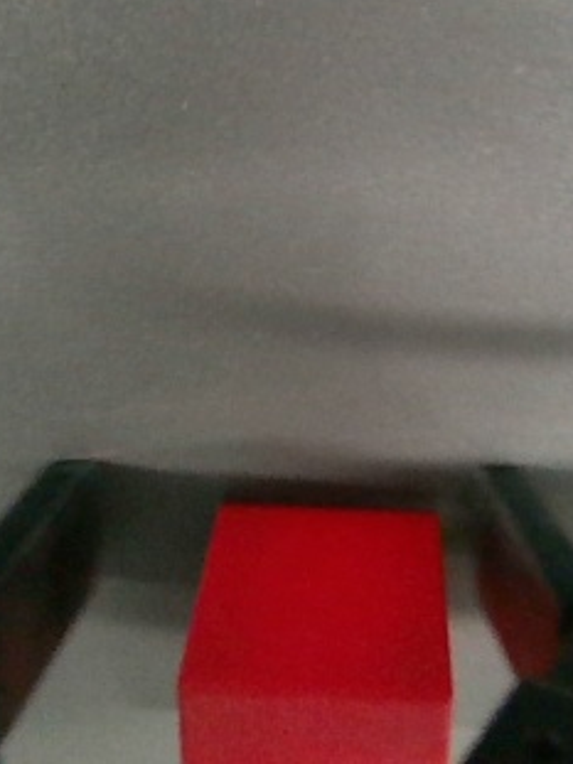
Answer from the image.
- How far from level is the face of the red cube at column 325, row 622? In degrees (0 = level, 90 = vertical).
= 88°
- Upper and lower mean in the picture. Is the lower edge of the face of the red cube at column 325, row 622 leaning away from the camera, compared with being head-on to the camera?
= No
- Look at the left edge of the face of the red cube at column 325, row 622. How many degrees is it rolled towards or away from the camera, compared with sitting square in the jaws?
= 2° towards the camera
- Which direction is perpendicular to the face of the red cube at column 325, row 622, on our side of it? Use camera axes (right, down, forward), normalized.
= x=0.00, y=-0.85, z=-0.53
